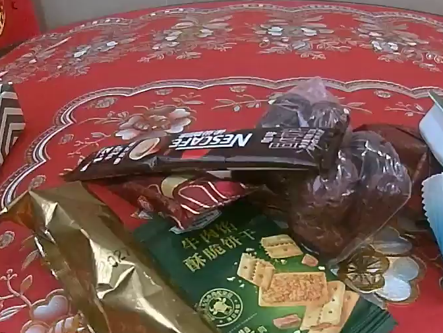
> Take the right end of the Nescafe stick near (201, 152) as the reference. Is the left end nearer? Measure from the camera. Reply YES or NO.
NO
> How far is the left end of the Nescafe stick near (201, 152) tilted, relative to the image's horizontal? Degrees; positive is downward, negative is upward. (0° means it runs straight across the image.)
4
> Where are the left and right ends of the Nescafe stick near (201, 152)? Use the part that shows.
(63, 168) and (340, 148)
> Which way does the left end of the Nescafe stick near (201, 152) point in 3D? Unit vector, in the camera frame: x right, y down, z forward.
x=-0.83, y=0.02, z=0.56
